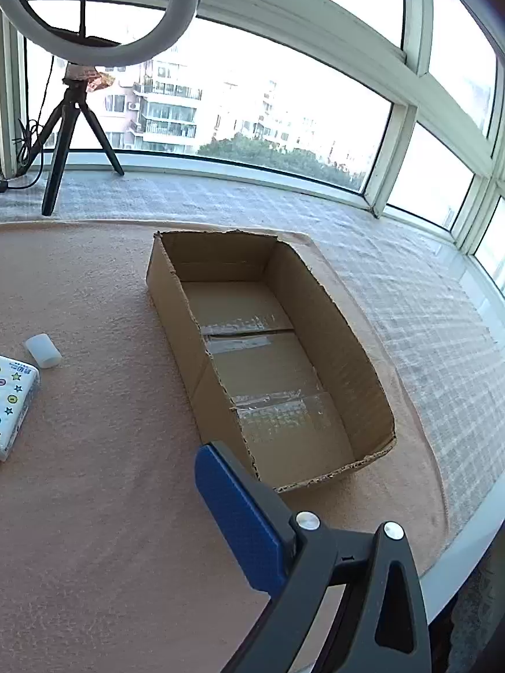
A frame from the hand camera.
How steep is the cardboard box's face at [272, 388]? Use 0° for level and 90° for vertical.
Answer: 1 deg
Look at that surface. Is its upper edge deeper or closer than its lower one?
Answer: Deeper
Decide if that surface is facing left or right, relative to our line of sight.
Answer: Right
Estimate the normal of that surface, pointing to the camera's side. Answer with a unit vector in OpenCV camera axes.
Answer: [0.39, -0.64, -0.66]
